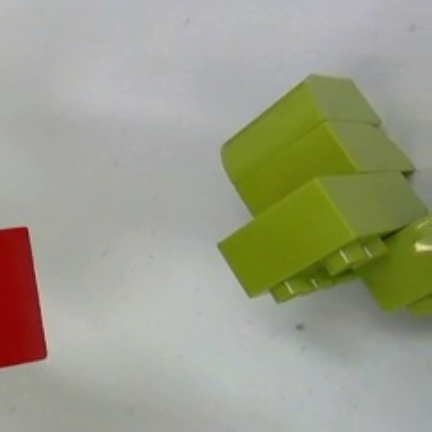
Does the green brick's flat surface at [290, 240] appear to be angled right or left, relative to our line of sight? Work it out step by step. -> Normal (right, down, forward): x=-0.49, y=-0.01, z=-0.87
Result: left
